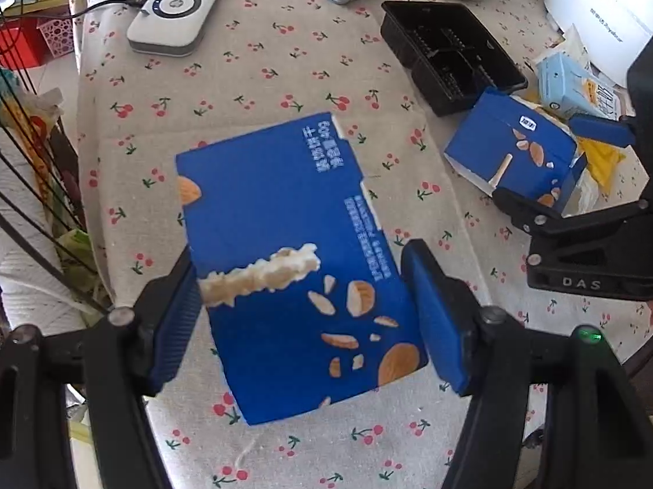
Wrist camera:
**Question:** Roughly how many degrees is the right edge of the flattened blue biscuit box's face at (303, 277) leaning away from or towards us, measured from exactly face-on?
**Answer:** Away by 2°

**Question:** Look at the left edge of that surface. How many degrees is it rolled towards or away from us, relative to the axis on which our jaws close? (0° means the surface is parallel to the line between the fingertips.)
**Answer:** Towards by 2°

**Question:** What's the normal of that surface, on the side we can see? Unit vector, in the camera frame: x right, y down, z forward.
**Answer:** [0.10, -0.14, -0.98]

